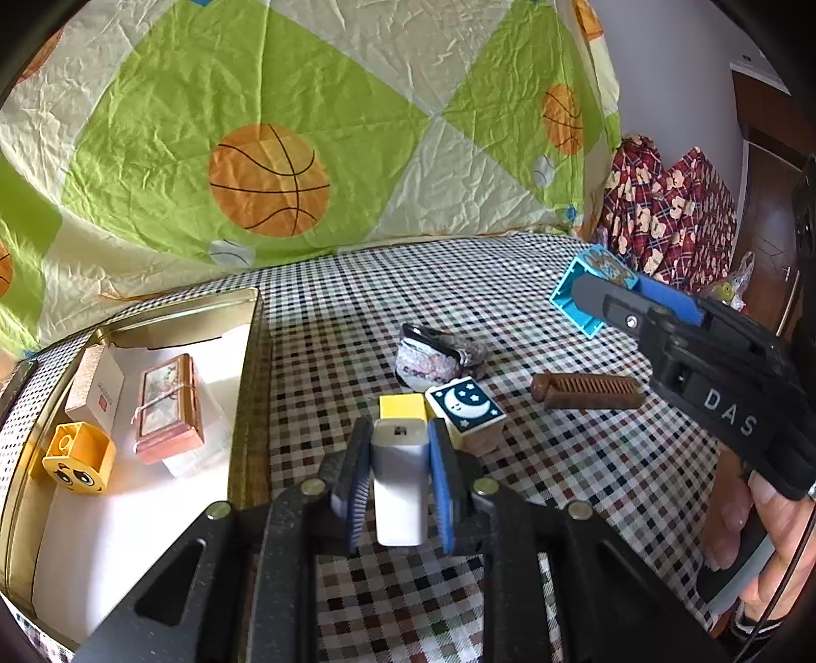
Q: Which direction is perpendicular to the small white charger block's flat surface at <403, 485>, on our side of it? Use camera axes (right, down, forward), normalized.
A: (0.07, 0.11, -0.99)
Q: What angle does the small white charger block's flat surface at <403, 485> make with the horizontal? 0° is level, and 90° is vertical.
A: 63 degrees
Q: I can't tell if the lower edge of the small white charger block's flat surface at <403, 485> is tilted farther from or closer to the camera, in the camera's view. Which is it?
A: Farther from the camera
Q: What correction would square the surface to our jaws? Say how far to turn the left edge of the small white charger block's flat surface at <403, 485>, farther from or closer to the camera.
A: Turn it 1 degree farther from the camera
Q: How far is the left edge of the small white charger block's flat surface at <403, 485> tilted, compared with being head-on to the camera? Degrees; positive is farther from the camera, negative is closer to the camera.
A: -4
